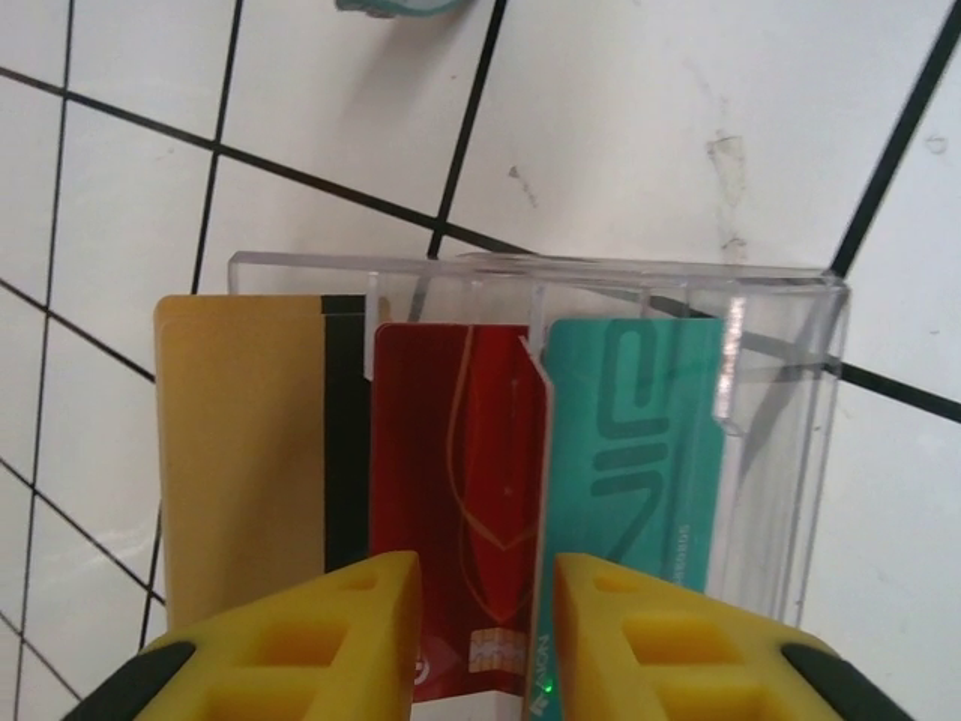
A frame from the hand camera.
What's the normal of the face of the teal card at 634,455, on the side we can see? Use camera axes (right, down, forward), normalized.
[0.26, 0.16, -0.95]
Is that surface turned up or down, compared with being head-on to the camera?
down
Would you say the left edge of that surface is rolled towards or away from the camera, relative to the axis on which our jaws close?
towards
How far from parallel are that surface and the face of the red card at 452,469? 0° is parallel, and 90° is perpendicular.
17 degrees
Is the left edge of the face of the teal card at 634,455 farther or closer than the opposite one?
closer
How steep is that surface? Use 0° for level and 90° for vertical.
43 degrees
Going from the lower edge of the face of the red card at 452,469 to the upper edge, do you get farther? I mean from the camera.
no
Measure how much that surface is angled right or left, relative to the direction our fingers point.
2 degrees left
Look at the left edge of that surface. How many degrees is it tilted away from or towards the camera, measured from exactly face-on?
5 degrees away
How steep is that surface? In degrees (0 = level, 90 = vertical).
26 degrees
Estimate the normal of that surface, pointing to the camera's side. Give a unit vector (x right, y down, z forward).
[-0.04, 0.15, -0.99]
